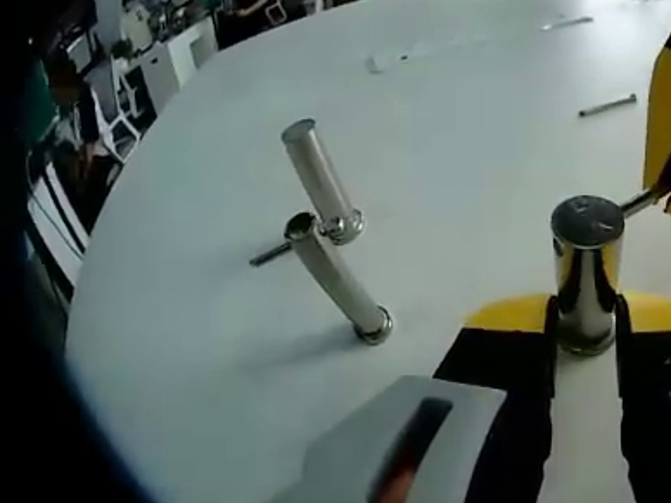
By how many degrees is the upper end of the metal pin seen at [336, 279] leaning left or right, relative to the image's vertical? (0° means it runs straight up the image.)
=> 38 deg left
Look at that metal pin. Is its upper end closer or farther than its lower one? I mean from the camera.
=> closer
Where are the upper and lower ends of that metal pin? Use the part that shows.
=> [293, 216] and [386, 337]
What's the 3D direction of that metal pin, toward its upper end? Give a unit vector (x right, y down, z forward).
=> (-0.44, -0.63, -0.63)
